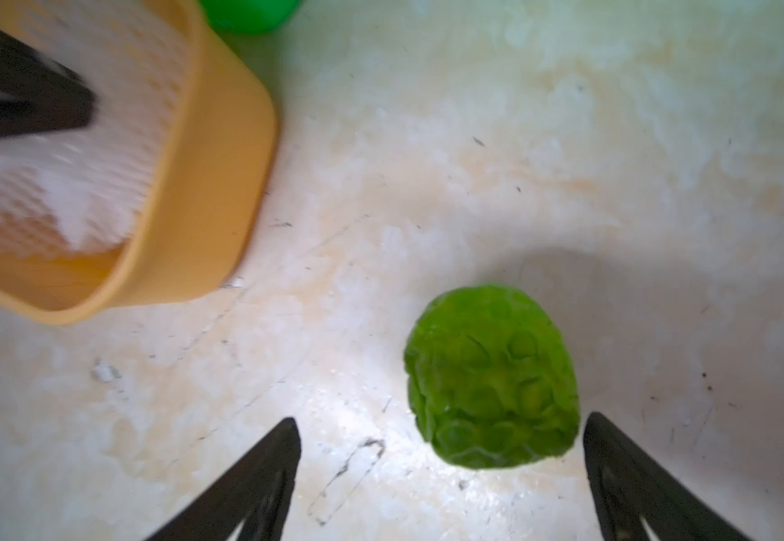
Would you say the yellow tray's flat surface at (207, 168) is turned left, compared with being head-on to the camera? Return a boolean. False
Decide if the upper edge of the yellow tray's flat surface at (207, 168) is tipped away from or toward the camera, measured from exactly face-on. Toward the camera
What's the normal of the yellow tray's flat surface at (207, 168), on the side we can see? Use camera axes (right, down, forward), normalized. [0.94, 0.27, -0.21]
